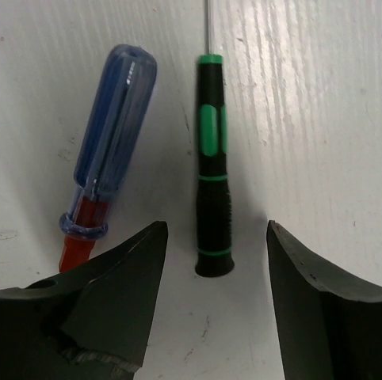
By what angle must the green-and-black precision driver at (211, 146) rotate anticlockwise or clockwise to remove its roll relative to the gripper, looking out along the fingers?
turn it 1 degree clockwise
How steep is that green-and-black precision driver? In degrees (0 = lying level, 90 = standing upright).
4 degrees
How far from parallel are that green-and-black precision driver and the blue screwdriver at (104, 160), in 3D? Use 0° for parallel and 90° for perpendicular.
22 degrees
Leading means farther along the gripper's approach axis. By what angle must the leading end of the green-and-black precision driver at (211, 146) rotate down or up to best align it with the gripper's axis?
turn it 55 degrees down
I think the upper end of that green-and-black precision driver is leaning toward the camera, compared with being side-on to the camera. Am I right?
yes
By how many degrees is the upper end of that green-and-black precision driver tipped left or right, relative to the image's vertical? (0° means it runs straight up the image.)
1 degree left
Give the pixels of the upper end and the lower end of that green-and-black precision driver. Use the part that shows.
(209, 0) and (214, 276)
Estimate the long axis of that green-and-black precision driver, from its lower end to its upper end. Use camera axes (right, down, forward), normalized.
x=-0.03, y=-0.97, z=-0.26
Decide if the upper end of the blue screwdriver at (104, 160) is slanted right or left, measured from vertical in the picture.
right
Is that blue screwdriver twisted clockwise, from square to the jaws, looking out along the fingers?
yes
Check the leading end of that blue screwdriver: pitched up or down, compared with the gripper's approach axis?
up
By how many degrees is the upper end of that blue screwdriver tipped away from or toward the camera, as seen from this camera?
18 degrees toward
